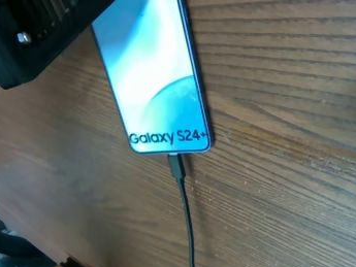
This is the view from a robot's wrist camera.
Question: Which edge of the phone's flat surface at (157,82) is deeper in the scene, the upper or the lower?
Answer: lower

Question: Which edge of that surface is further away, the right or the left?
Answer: left

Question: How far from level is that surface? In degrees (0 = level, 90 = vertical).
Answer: 7°

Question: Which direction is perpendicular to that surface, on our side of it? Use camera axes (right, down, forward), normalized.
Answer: (-0.60, 0.33, -0.73)

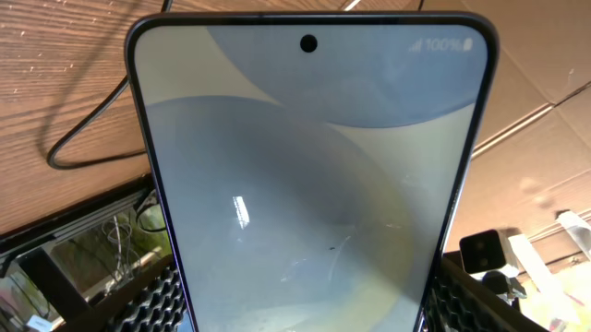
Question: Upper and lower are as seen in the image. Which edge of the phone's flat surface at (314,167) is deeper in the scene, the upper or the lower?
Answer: lower

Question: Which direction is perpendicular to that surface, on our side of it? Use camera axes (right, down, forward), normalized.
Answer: (-0.04, 0.46, -0.89)

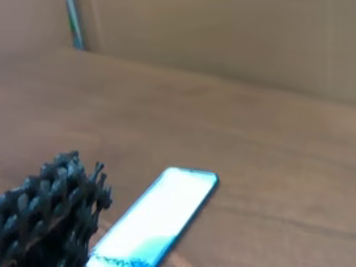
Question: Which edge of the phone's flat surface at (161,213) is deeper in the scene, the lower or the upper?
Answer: upper

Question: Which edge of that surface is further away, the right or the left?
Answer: left

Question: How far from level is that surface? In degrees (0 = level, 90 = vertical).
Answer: 1°

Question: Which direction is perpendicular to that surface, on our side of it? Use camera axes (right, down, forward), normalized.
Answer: (-0.17, -0.86, -0.49)

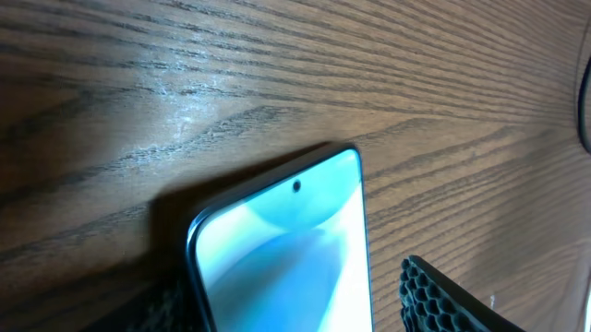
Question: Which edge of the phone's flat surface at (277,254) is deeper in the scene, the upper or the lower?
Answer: lower

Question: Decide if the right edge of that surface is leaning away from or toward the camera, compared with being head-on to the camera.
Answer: away

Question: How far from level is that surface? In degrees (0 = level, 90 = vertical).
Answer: 9°

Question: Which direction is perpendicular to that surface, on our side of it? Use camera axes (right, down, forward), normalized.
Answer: (0.64, 0.07, -0.77)

